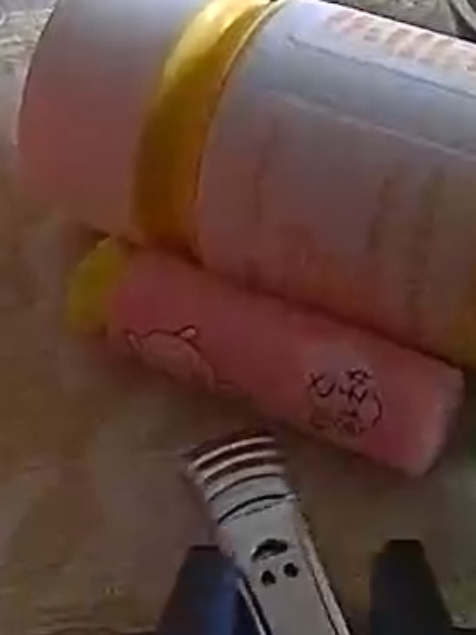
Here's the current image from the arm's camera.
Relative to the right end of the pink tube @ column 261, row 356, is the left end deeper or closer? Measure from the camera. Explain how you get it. Ends: left column 75, row 274; right column 449, row 437
Axis, right to left (right, down, forward): x=-0.86, y=-0.37, z=0.35
Result: Deeper.
